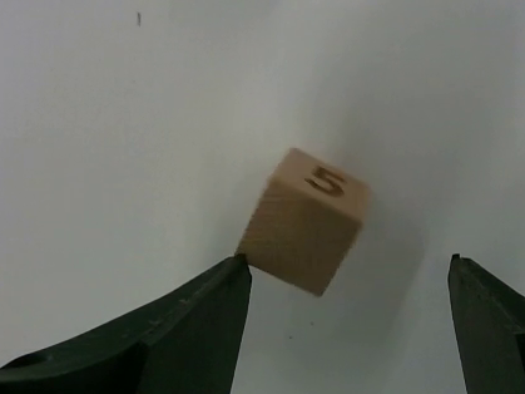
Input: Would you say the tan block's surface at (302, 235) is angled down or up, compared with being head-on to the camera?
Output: down
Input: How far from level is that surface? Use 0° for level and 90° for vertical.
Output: 1 degree
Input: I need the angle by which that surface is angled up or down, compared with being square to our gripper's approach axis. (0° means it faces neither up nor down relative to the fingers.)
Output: up by 27 degrees
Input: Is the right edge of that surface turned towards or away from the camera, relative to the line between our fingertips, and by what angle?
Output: towards by 5 degrees
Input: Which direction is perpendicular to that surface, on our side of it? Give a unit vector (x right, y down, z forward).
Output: x=-0.28, y=0.36, z=-0.89
